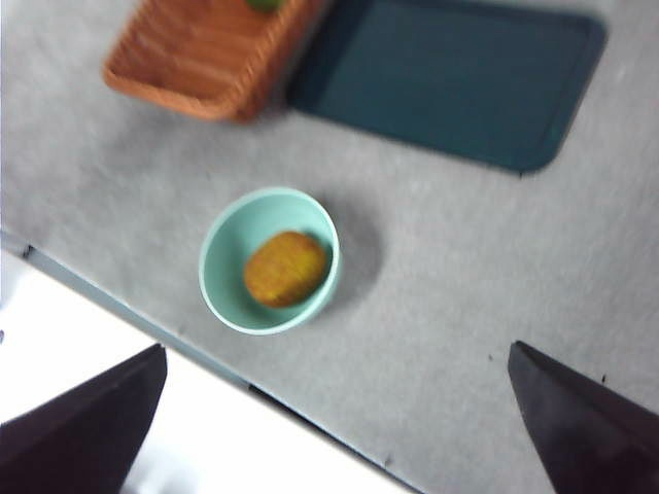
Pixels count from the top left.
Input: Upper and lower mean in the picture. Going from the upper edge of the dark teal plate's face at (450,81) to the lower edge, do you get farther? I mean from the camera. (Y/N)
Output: N
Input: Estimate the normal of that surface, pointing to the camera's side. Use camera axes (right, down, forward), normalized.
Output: [-0.32, -0.31, -0.90]
